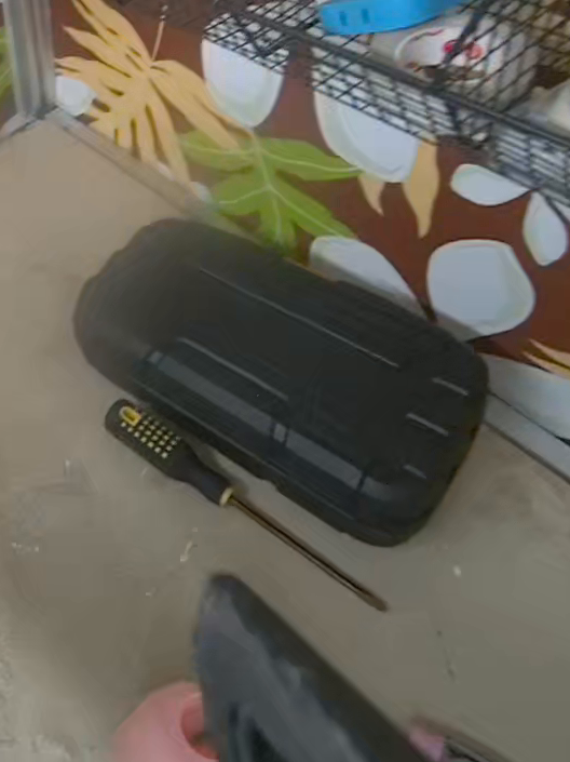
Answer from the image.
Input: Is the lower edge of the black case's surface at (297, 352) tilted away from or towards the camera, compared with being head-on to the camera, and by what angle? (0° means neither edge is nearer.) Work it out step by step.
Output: Normal (right, down, forward): x=0.13, y=-0.57, z=-0.81
Result: Towards the camera by 37°.
